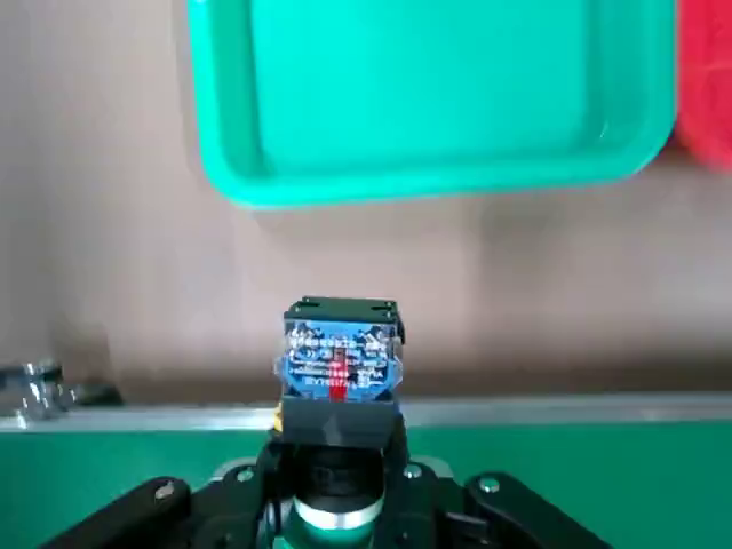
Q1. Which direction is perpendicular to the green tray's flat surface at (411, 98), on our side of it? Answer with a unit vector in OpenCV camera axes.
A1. x=-0.15, y=0.07, z=-0.99

